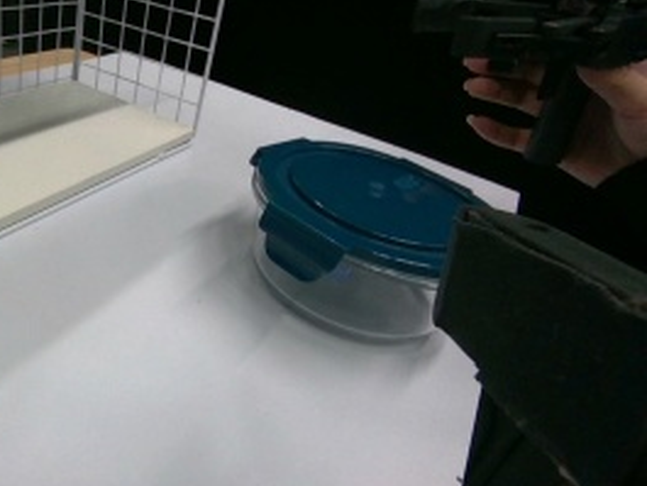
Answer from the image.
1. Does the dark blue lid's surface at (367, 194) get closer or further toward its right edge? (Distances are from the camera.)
further
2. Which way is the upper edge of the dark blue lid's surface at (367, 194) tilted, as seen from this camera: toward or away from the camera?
away
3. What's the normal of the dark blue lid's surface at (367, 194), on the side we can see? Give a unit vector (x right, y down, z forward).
(0.30, -0.81, -0.51)
